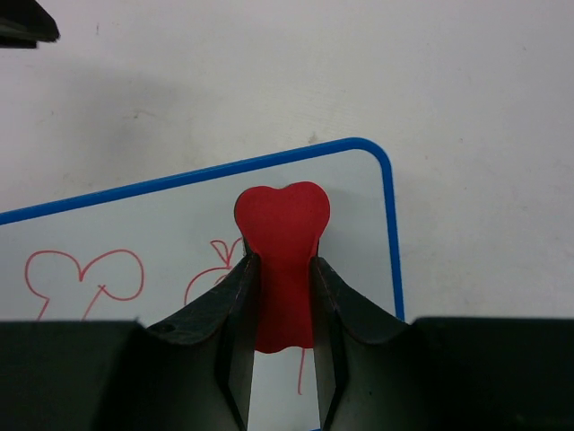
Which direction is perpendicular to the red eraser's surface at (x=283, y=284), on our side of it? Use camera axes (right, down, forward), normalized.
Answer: x=0.03, y=0.06, z=-1.00
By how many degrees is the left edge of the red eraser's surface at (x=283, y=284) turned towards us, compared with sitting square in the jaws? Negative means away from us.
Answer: 1
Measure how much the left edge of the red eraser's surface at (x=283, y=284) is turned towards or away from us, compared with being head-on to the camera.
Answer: Towards by 2 deg
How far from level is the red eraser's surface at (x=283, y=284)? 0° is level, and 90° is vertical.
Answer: 20 deg
